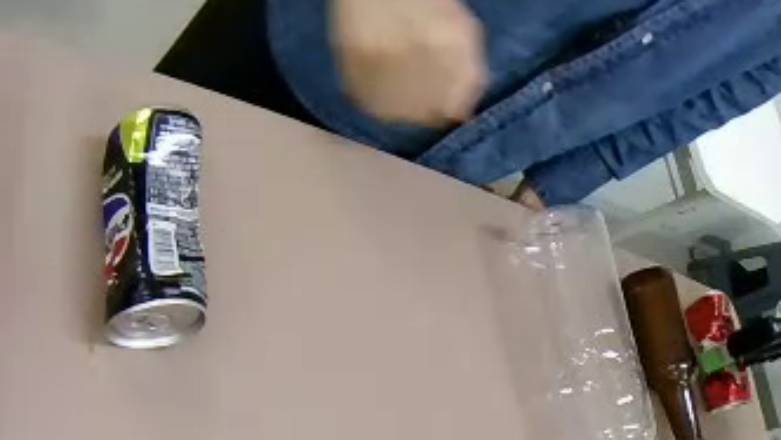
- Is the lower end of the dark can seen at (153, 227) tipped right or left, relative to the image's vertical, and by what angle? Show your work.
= Ends: lower (162, 346); upper (151, 108)
Result: right by 3°
